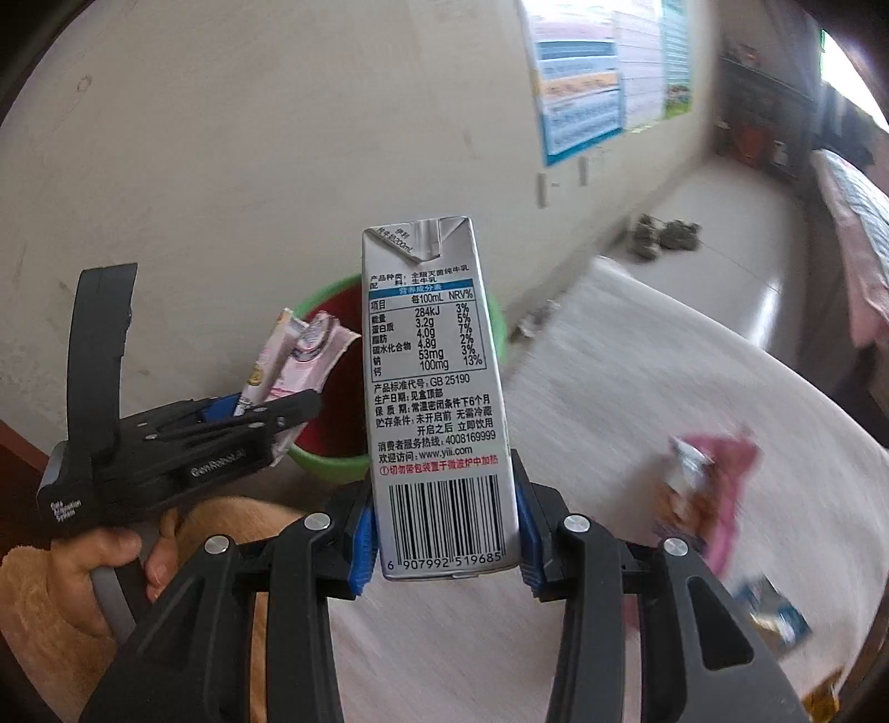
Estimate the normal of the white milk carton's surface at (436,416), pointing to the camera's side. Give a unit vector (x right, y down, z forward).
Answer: (-0.01, -0.30, -0.95)
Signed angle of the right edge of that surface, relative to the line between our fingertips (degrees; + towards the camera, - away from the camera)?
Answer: 1
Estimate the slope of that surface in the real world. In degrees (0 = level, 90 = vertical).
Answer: 21°
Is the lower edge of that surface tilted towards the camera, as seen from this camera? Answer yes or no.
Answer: Yes
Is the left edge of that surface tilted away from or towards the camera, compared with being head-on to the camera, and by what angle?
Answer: 2° away from the camera
